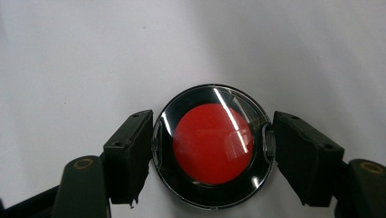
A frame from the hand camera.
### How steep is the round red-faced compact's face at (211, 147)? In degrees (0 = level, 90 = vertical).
1 deg

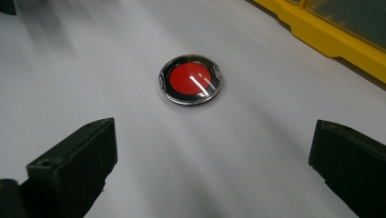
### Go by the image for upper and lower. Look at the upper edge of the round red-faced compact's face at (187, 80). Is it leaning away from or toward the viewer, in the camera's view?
Away

